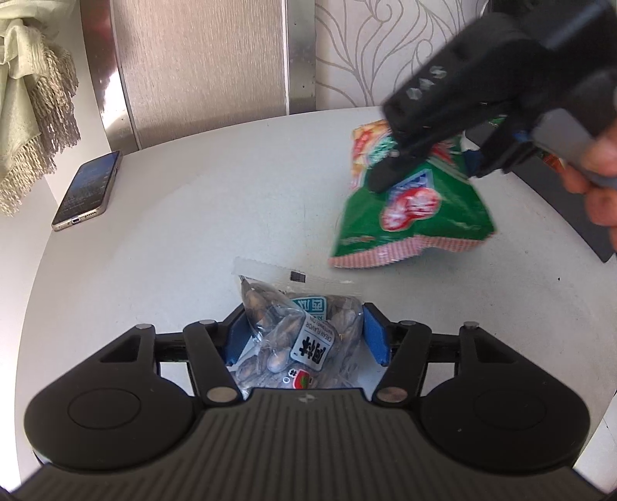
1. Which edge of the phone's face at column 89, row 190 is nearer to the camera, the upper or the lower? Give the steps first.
Normal (right, down, forward): x=0.02, y=-0.70, z=-0.71
Result: lower
